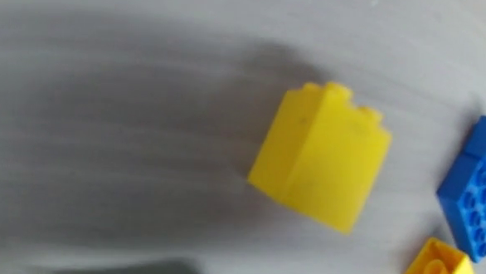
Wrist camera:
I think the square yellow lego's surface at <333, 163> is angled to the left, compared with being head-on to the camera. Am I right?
no

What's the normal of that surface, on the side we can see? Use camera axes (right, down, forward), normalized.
x=0.29, y=0.07, z=-0.95

